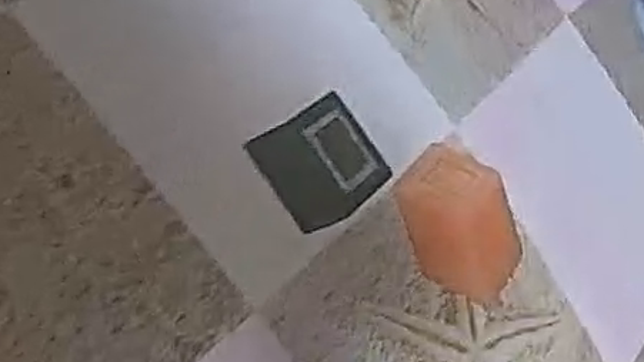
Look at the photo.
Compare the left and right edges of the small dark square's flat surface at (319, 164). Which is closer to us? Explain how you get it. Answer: Normal (right, down, forward): [0.50, -0.33, -0.80]
Result: left
